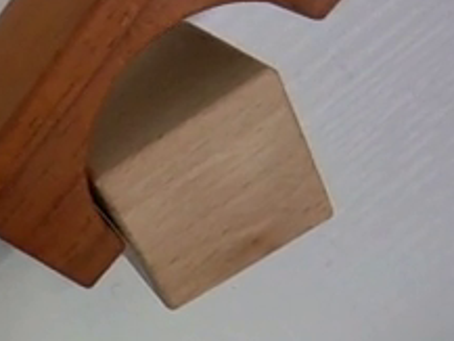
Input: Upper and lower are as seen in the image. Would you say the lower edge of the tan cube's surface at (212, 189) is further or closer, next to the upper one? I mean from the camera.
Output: Further
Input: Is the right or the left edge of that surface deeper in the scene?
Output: The right edge
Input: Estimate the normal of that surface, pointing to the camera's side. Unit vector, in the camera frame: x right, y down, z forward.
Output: (0.45, 0.38, -0.81)
